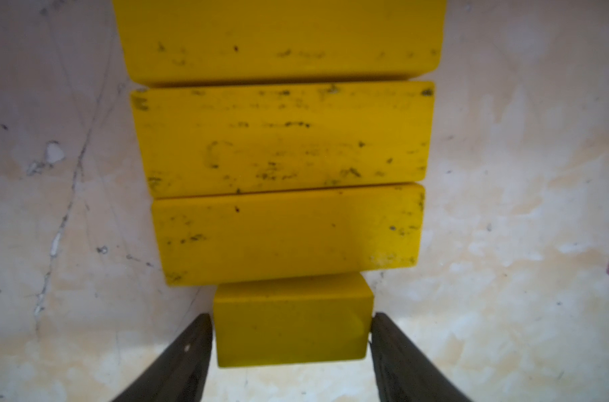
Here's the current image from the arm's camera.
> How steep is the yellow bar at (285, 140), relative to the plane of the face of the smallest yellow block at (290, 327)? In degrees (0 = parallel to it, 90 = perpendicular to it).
1 degree.
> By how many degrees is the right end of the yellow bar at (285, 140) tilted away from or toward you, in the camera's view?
Away by 5 degrees.
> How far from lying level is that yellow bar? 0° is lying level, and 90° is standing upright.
0 degrees.
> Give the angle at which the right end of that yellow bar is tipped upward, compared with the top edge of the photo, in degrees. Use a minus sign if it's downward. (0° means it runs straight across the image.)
2
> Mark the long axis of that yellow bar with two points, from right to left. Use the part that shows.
(430, 136) and (138, 145)
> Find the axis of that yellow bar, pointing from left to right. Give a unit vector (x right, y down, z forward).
x=0.99, y=-0.05, z=0.14
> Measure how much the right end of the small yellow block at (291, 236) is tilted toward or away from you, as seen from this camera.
Away by 5 degrees.
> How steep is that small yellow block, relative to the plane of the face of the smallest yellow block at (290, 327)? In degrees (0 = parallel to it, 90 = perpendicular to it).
1 degree.
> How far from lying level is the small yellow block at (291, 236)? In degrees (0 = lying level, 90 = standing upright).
1 degree.
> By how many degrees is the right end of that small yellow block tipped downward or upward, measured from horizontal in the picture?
Up by 6 degrees.
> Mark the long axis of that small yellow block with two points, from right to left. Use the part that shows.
(429, 220) and (152, 251)
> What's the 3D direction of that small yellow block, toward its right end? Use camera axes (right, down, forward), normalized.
x=0.99, y=-0.09, z=0.14
